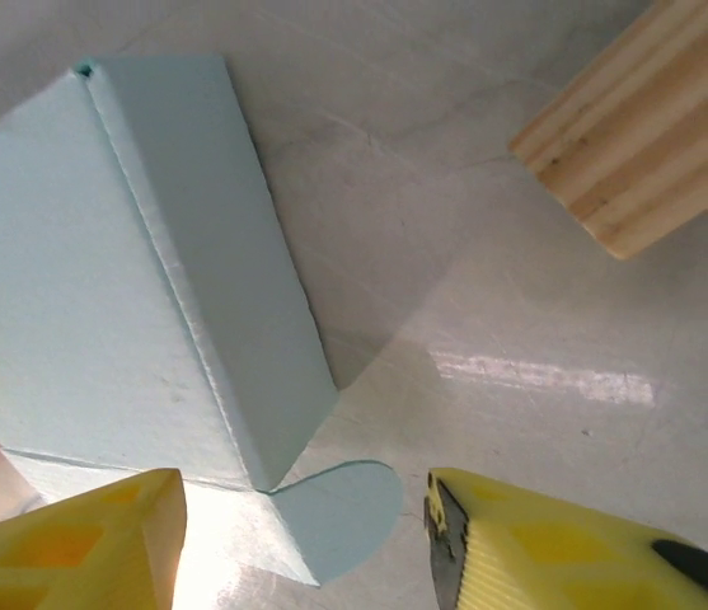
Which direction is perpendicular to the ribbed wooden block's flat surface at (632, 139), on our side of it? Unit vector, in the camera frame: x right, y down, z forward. x=-0.43, y=0.42, z=-0.80
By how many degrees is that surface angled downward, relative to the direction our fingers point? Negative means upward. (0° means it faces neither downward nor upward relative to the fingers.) 3
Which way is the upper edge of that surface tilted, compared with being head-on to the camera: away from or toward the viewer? toward the viewer
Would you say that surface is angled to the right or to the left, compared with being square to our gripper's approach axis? to the left
